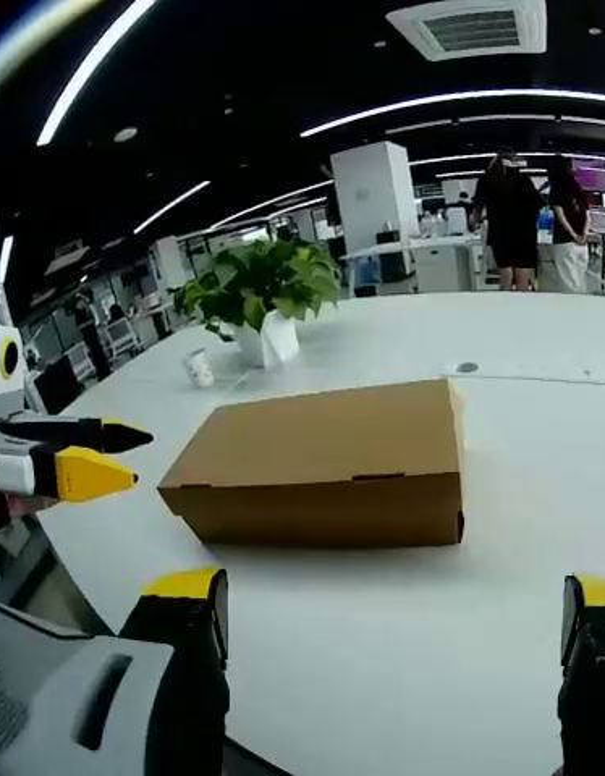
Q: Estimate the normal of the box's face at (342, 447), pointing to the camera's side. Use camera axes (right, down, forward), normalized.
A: [-0.28, -0.87, -0.40]
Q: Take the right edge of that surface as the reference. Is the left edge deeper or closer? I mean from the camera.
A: deeper
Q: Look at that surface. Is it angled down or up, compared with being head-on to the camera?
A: up
